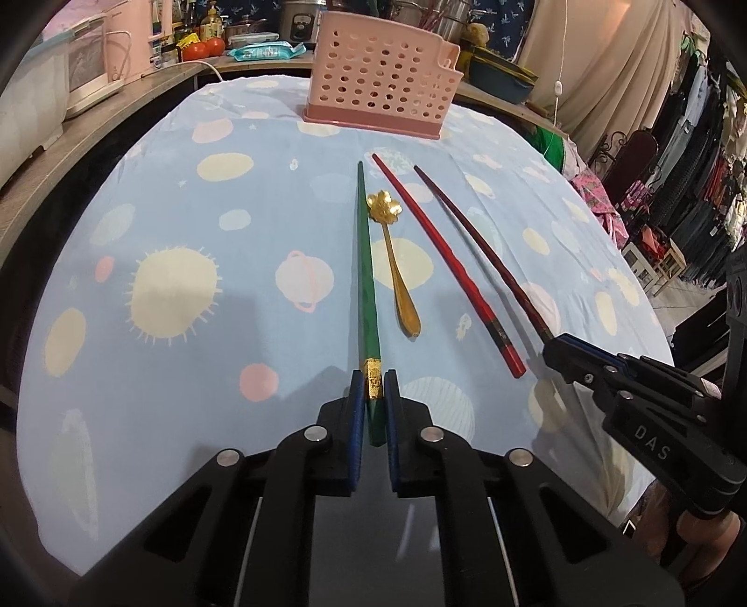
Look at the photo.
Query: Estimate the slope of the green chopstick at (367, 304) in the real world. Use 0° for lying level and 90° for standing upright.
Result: 4 degrees
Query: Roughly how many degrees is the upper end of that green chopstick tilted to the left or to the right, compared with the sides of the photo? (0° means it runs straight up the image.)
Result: to the left by 3 degrees
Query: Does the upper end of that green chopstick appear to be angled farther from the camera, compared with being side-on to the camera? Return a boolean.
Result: true
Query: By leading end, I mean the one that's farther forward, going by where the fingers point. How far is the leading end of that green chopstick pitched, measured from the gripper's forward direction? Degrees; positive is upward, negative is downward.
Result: 38
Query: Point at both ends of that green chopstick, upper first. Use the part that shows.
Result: (359, 161) and (377, 446)
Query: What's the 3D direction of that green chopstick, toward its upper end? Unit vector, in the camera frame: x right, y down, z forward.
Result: x=-0.06, y=-0.80, z=0.59
